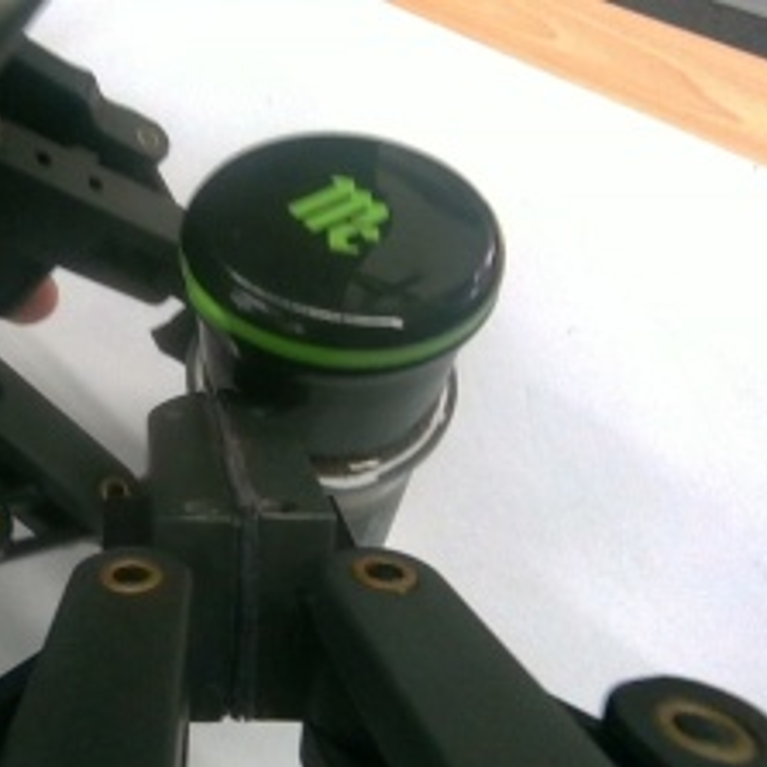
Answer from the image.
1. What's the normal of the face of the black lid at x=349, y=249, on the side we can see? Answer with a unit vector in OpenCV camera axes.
[0.21, -0.59, -0.78]
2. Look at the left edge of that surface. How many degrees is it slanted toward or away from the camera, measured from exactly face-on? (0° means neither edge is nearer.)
13° toward
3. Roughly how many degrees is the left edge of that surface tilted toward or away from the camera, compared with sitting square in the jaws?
3° away
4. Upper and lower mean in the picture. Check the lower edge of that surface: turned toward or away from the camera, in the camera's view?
toward
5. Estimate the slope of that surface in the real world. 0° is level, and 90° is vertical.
3°
